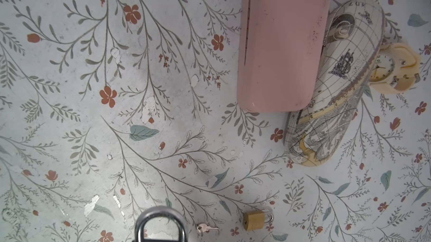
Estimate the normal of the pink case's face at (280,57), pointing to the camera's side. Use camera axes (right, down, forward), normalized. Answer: (0.35, 0.12, -0.93)
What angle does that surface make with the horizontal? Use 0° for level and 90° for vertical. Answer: 3°
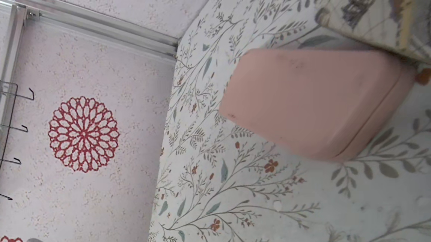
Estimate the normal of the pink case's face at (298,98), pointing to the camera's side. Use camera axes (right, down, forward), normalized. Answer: (-0.83, -0.25, -0.50)
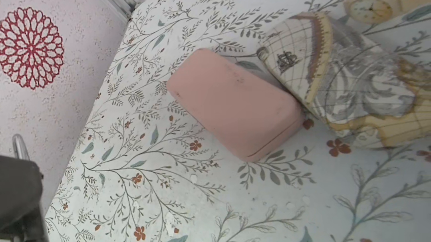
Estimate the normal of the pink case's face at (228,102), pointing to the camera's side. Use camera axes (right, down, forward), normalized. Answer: (-0.49, -0.46, -0.74)
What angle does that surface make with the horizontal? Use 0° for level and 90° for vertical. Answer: 3°
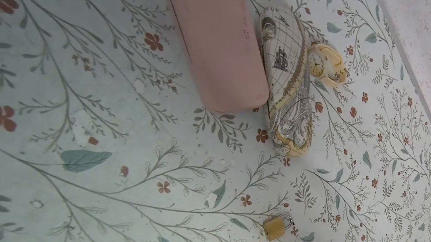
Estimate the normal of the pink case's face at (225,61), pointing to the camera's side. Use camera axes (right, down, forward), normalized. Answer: (0.25, -0.15, -0.96)
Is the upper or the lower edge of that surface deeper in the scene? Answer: upper
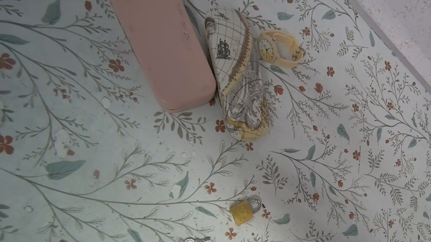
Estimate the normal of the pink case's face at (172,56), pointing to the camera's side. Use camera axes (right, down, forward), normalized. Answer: (0.06, -0.27, -0.96)
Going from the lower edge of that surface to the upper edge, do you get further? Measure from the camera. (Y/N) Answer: Y
